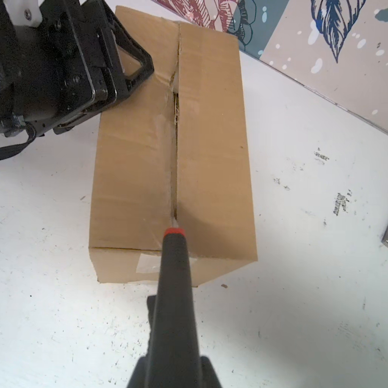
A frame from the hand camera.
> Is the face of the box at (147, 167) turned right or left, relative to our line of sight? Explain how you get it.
Normal (right, down, forward): x=0.29, y=-0.42, z=-0.86
Result: Right.
